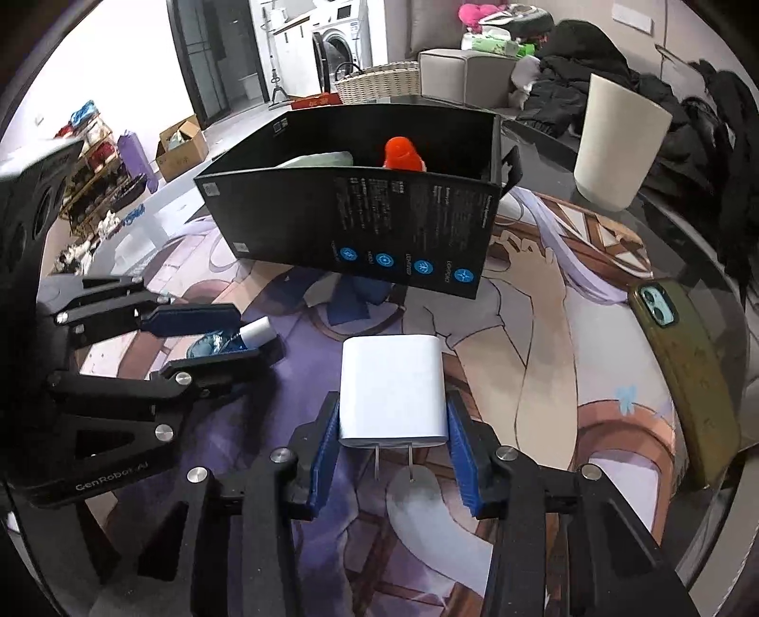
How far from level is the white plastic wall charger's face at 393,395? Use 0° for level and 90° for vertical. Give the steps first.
Normal (right, down, forward): (-0.10, -0.59, -0.80)
Up: (-0.09, -0.59, -0.80)
Result: 1°
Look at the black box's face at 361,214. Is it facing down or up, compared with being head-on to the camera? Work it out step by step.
Normal (right, down, forward): (-0.29, 0.79, -0.55)
Result: down
